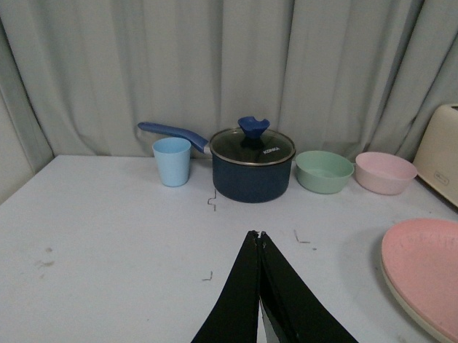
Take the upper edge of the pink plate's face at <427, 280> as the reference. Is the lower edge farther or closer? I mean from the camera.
Closer
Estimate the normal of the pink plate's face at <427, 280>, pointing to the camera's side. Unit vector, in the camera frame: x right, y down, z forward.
x=0.07, y=-0.86, z=-0.51
